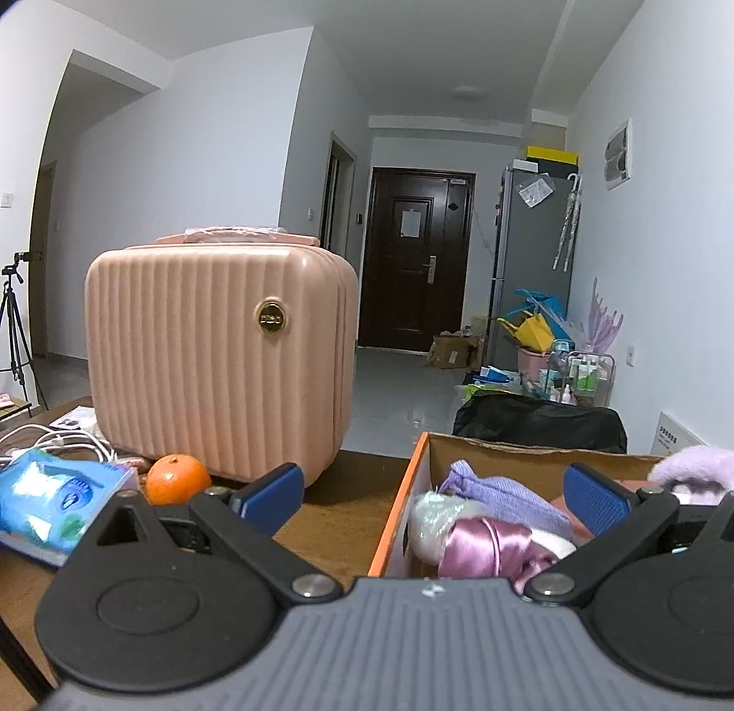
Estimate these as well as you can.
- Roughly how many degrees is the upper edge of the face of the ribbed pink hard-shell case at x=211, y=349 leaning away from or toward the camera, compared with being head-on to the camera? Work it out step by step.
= Normal (right, down, forward): [-0.18, 0.20, -0.96]
Result: 13 degrees toward the camera
